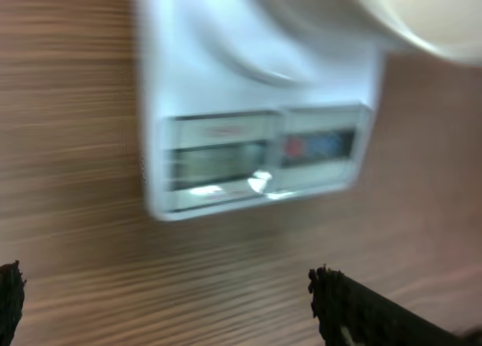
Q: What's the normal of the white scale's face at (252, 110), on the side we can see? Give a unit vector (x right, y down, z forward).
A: (0.54, 0.36, -0.76)
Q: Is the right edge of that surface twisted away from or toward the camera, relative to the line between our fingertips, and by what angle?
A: 22° away from the camera.
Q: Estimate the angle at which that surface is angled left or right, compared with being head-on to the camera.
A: 35° right.
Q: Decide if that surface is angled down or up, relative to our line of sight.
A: Down.
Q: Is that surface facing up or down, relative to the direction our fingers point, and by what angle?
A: 4° up.
